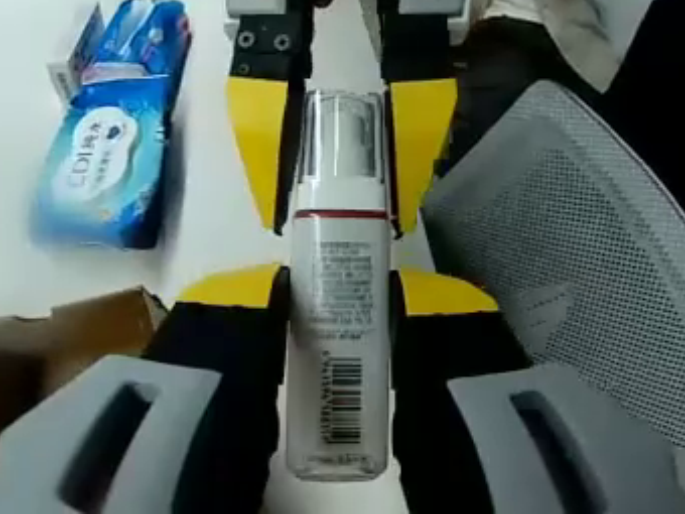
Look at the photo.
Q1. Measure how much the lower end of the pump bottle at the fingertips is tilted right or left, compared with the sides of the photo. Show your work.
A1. Ends: lower (338, 481); upper (340, 91)
Result: 0 deg

